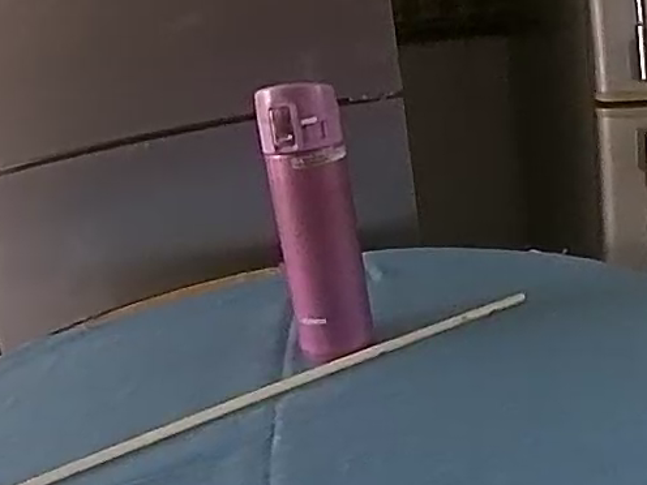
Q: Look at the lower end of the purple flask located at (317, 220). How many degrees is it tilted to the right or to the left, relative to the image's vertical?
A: 10 degrees to the right
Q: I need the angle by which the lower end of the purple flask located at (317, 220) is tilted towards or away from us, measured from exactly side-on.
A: 19 degrees away from us
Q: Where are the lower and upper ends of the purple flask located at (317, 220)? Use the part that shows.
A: (341, 359) and (293, 81)
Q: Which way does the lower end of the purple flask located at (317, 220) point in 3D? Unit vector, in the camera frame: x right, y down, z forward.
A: [0.16, 0.93, 0.34]
